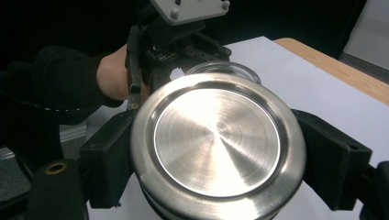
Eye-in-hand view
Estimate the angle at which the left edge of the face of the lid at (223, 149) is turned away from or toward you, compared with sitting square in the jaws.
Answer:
Away from me by 1°.
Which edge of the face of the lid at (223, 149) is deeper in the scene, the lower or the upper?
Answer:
The upper edge.
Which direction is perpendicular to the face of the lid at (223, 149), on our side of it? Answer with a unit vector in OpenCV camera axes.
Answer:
[0.00, -0.55, -0.84]
